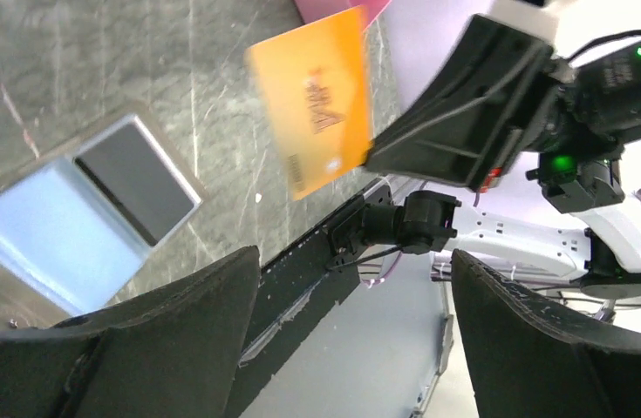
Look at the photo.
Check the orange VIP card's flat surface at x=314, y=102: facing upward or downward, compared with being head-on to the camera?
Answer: Downward.
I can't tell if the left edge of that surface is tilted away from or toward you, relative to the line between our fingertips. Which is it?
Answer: Toward me.
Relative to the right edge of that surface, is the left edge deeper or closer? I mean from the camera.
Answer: Closer.
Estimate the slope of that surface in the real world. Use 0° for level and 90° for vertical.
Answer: 36°.
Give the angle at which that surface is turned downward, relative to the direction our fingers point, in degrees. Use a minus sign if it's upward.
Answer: -6
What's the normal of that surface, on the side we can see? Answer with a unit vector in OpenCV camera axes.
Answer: [0.54, 0.55, -0.64]
